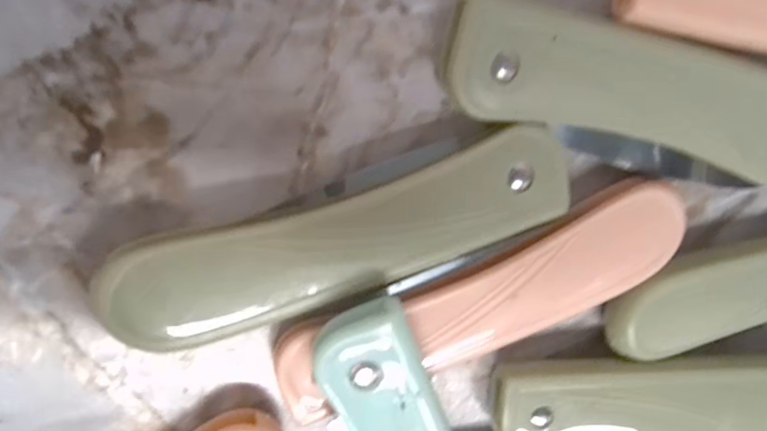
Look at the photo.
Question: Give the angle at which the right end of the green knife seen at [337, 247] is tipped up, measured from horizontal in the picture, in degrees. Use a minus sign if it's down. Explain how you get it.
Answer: Ends: right [568, 168]; left [100, 329]
Result: 19

